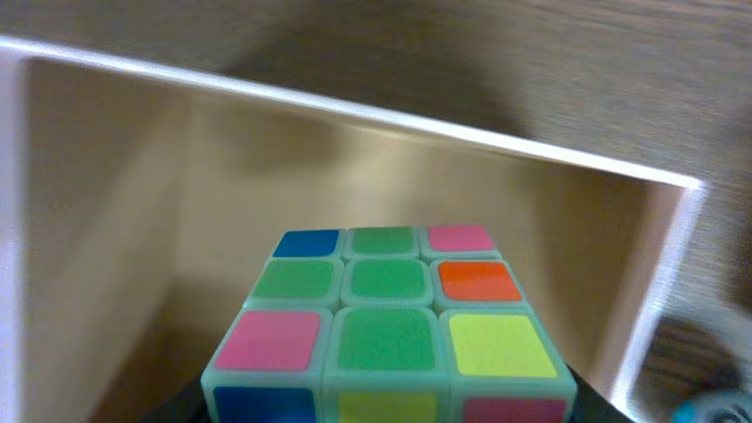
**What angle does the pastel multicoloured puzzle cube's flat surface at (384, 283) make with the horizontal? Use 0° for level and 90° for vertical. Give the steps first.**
Normal (right, down, forward): (-0.05, -0.91, -0.41)
Up: (-0.08, 0.16, -0.98)
Result: 75°

